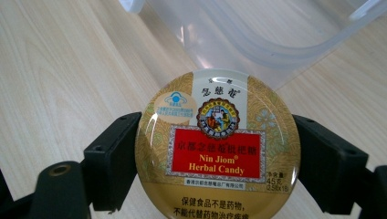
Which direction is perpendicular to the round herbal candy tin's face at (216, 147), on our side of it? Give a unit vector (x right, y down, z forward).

x=-0.06, y=-0.20, z=-0.98

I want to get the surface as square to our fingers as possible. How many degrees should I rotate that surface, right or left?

Turn it 4 degrees right

